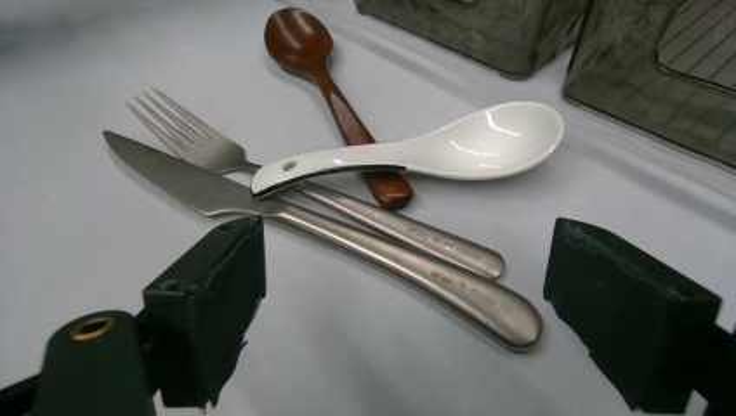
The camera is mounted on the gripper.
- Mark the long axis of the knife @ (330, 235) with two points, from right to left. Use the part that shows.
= (546, 318) and (98, 144)
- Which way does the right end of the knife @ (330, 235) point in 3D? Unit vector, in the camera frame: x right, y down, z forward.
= x=0.89, y=0.31, z=-0.35
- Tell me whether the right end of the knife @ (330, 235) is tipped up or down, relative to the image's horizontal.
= Down.
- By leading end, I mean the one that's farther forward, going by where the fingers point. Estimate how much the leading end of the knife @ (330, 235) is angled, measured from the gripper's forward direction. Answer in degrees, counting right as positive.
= -64
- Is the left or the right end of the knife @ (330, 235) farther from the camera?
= The left end.
